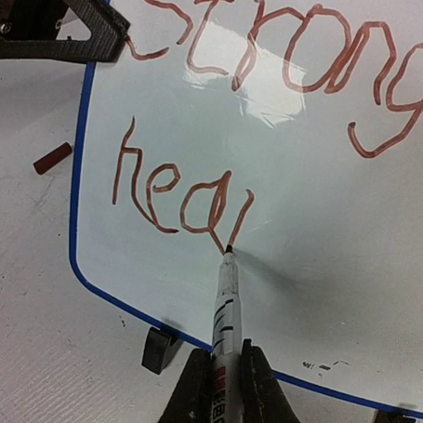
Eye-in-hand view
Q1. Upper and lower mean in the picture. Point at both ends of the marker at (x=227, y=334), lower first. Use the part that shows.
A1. (x=224, y=422) and (x=229, y=245)

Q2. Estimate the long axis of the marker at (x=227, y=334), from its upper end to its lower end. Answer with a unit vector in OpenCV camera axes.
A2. x=-0.06, y=0.42, z=-0.90

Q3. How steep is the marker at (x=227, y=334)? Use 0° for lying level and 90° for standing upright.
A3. 30 deg

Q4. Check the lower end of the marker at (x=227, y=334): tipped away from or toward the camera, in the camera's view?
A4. Toward

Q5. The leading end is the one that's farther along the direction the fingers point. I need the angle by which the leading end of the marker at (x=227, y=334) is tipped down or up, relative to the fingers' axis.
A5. Down by 3 deg

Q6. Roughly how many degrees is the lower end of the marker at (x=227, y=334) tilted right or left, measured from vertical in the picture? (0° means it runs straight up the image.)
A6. Left by 2 deg

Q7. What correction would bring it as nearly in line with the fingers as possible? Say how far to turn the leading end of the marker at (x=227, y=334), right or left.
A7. Turn it left by 2 deg

